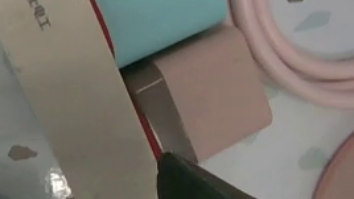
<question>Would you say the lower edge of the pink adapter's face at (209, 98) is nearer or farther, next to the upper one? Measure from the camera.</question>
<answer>Farther.</answer>
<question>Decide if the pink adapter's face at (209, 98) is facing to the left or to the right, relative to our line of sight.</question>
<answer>Right.</answer>
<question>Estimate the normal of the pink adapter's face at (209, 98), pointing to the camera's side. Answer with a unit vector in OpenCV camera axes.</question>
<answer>(0.41, 0.18, -0.90)</answer>
